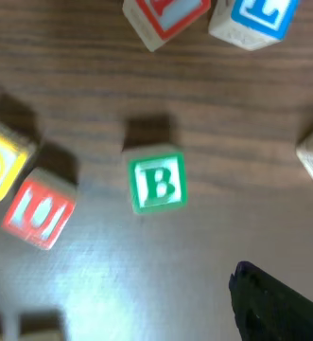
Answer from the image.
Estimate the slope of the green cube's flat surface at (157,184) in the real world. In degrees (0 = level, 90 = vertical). 1°
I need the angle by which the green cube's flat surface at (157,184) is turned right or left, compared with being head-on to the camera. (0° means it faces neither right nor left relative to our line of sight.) 12° right
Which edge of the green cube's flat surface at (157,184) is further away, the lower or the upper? The lower edge
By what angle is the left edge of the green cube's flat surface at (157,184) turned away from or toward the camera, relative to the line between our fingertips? 3° toward the camera
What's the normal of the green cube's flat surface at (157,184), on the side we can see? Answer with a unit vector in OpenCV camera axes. (0.20, 0.20, -0.96)
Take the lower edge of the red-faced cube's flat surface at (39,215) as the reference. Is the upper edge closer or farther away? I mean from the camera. Closer
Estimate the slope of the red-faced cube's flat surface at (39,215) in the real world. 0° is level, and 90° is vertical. 0°
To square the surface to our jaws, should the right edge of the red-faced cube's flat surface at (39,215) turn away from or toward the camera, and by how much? Turn it 4° toward the camera
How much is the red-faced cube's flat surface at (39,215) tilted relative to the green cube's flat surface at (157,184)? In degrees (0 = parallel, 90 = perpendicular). 0°
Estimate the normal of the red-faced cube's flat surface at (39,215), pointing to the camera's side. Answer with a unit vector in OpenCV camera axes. (0.20, 0.21, -0.96)
